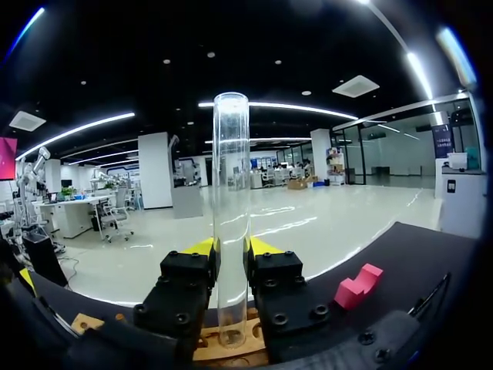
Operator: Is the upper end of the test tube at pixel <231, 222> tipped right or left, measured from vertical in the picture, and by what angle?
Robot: 0 degrees
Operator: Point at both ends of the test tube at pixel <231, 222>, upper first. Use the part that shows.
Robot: <232, 92> and <231, 348>
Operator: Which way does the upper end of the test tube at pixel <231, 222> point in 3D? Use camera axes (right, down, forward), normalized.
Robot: x=0.01, y=-1.00, z=0.03
